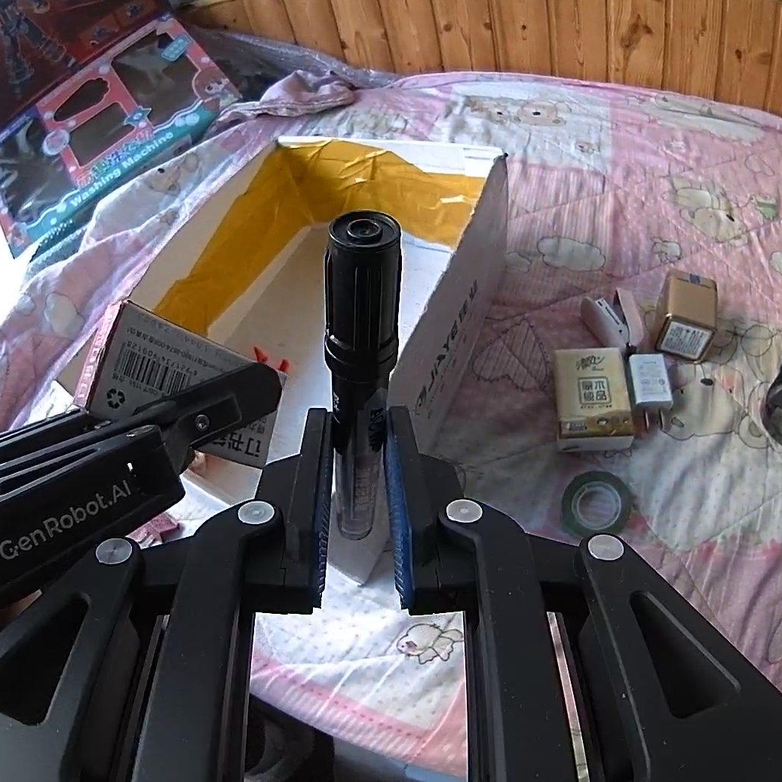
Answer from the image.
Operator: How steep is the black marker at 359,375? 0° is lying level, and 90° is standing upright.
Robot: 73 deg
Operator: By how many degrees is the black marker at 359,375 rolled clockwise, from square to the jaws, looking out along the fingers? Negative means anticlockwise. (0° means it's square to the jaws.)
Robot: 0
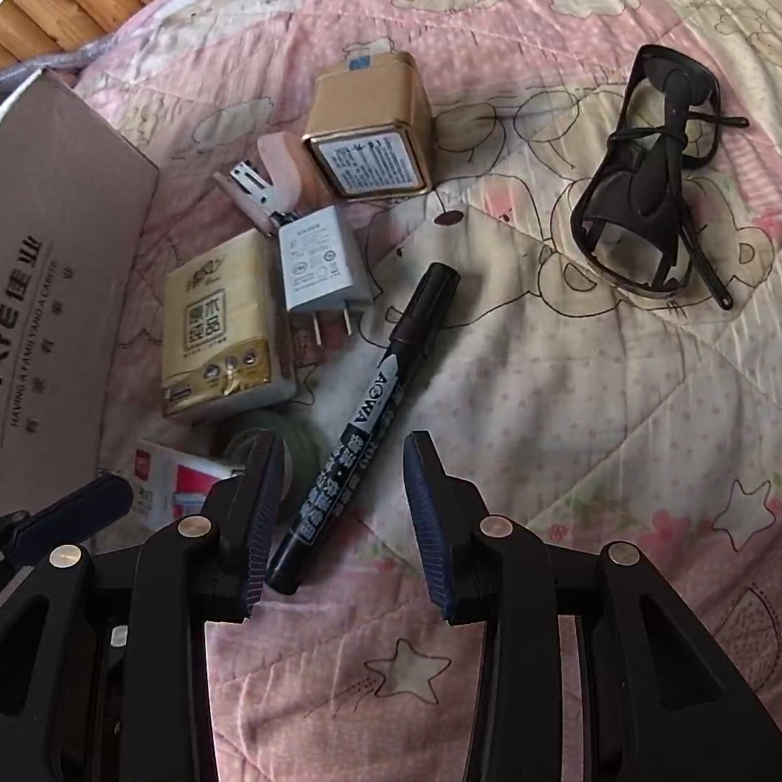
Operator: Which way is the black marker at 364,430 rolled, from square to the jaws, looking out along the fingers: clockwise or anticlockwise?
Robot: clockwise
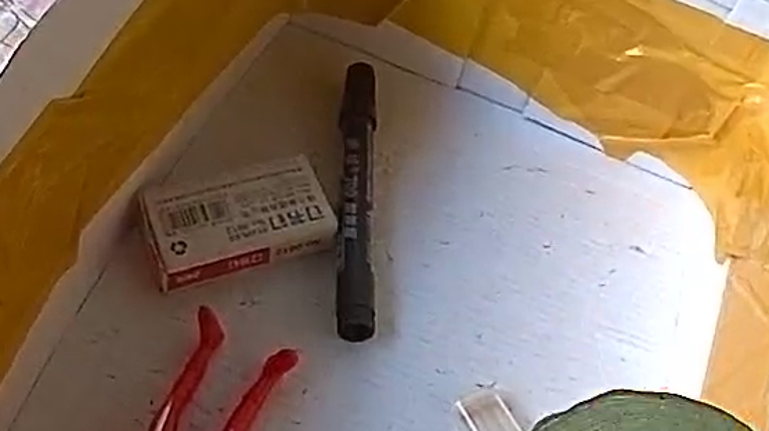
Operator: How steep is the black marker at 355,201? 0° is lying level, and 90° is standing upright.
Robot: 1 deg
